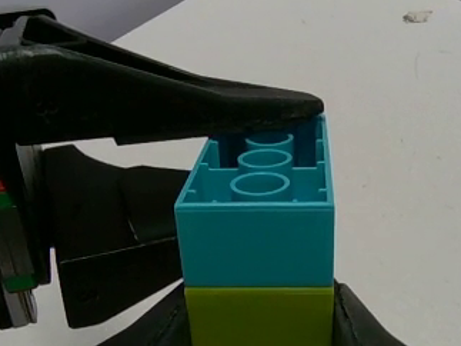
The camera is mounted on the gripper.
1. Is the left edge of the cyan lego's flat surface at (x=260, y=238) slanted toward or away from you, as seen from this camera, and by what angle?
Away by 2 degrees
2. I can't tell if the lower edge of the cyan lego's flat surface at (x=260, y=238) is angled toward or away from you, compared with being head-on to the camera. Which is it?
Away
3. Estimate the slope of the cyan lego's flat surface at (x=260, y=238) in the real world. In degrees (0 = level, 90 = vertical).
70 degrees
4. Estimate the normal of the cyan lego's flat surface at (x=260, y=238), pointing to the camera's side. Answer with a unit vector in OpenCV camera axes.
(-0.08, 0.42, -0.91)
